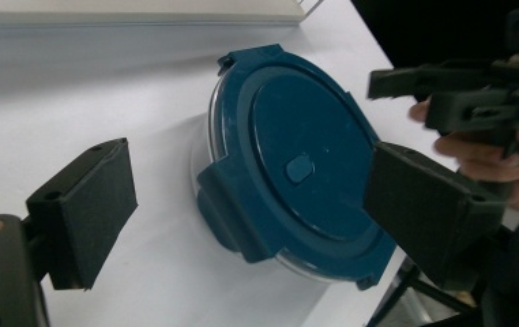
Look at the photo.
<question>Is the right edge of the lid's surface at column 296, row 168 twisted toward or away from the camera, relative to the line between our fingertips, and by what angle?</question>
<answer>32 deg away</answer>
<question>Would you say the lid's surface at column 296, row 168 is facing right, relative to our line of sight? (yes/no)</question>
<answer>Yes</answer>
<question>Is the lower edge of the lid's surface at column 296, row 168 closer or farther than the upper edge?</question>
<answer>Closer</answer>
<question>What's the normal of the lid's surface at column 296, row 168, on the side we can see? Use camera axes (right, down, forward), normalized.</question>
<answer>(0.60, -0.37, -0.71)</answer>
